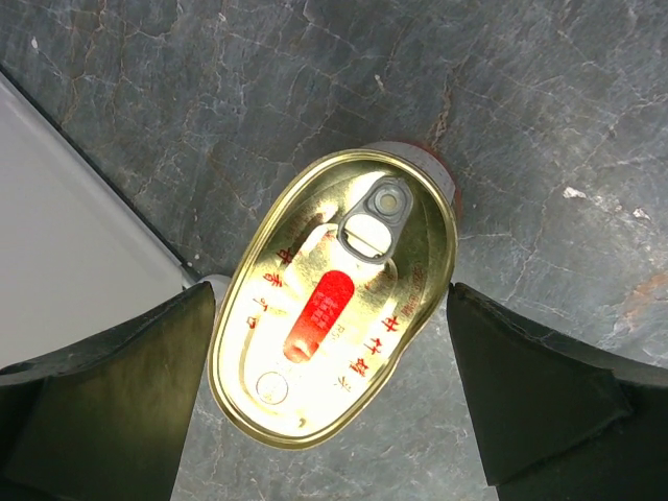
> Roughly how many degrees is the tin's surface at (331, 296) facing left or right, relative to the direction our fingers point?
21° left
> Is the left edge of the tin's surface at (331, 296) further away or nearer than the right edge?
further away
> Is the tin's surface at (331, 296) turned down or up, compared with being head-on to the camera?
down
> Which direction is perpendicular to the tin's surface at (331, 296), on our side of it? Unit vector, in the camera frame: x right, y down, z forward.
(-0.31, 0.35, -0.88)
